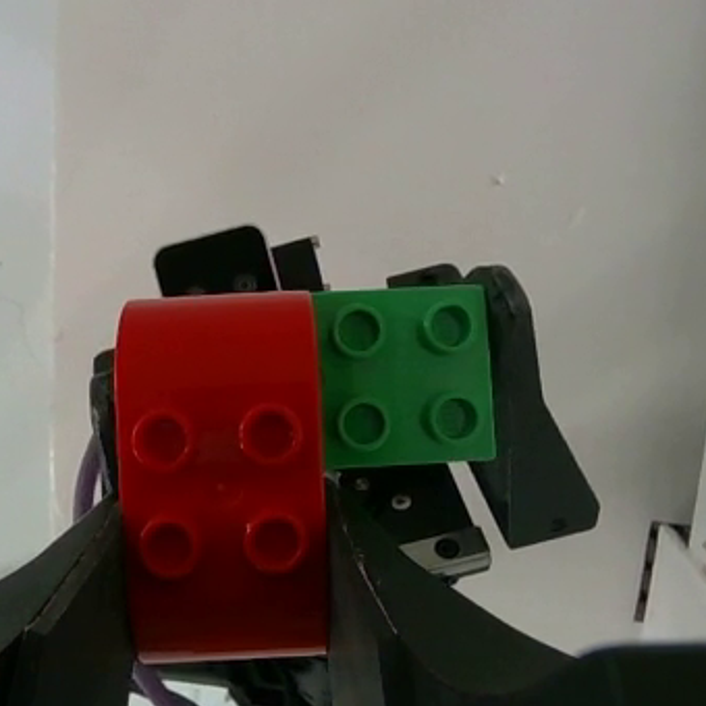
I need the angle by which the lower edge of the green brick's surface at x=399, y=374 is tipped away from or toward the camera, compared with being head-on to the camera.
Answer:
Toward by 3°.
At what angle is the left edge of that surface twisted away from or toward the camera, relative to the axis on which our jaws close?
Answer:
Toward by 1°.
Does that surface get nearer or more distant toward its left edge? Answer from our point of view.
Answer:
Nearer.
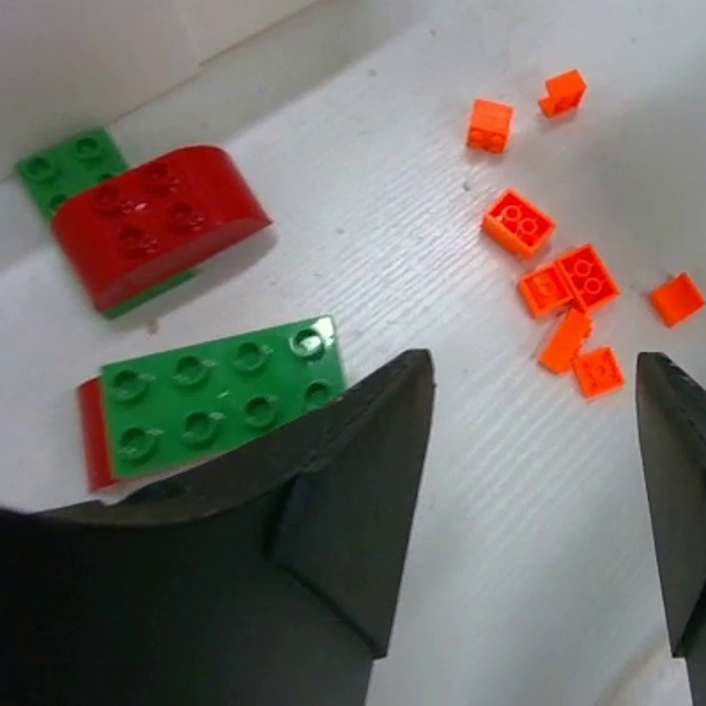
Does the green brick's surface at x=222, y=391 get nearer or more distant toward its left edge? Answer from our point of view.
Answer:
More distant.
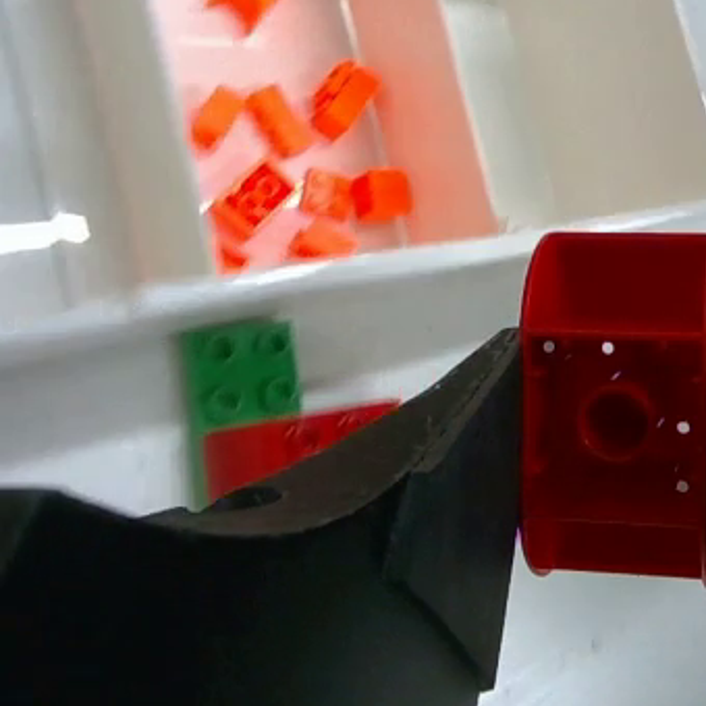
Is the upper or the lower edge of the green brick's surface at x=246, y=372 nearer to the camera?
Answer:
Lower.
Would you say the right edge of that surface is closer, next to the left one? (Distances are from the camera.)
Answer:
No.
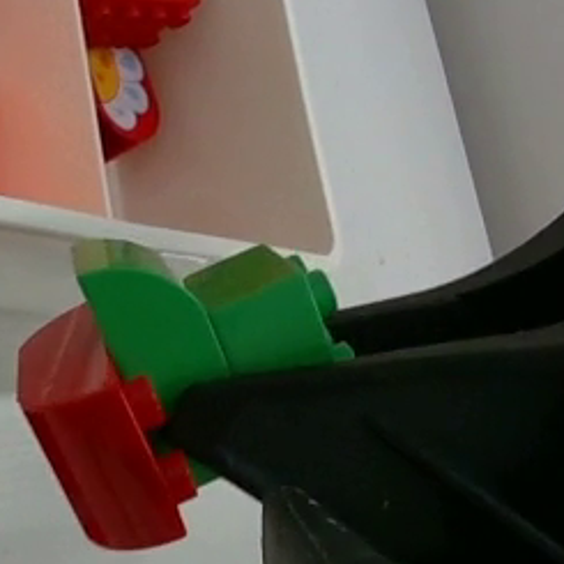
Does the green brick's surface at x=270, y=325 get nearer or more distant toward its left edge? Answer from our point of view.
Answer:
Nearer.
